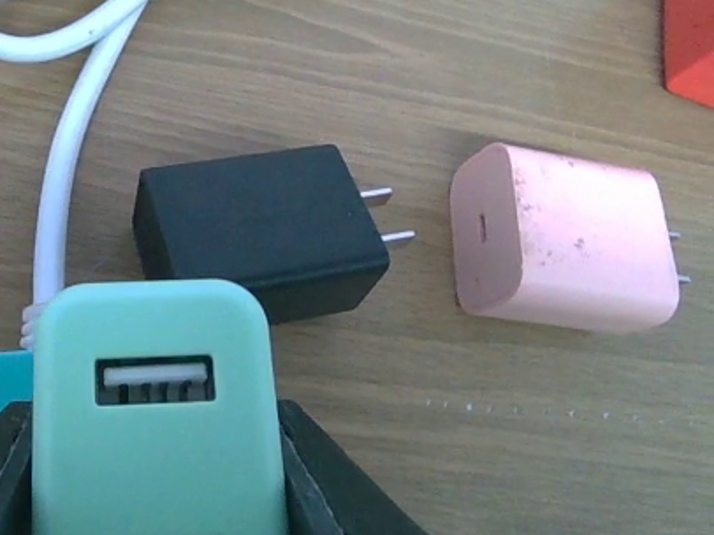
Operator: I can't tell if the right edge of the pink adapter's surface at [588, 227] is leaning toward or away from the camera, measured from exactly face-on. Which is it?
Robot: away from the camera
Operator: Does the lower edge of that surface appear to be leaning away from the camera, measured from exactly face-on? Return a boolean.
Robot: false
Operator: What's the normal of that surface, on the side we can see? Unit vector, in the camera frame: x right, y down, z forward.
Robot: x=0.42, y=-0.27, z=-0.86
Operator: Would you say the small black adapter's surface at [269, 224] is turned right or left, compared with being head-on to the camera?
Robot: right
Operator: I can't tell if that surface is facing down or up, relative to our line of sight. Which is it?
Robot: up
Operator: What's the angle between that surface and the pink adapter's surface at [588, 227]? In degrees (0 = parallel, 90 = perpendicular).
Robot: 12 deg
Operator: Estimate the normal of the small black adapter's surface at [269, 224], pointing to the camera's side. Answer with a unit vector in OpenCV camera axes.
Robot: x=0.36, y=-0.47, z=-0.80
